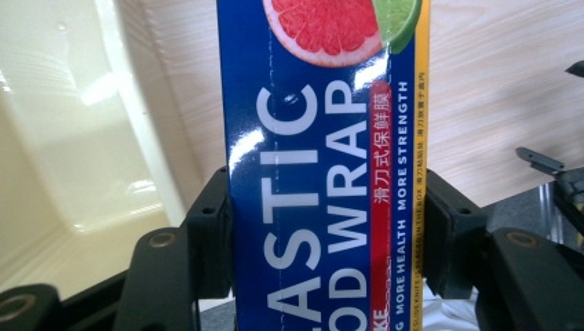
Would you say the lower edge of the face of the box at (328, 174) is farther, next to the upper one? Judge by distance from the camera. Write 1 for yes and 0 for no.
1
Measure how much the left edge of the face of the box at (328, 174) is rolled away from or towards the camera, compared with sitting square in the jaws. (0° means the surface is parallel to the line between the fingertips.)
Towards by 1 degree.
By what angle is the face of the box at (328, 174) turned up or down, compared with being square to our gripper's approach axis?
Up by 10 degrees.
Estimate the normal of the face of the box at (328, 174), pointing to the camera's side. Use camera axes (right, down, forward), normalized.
(0.02, 0.12, -0.99)
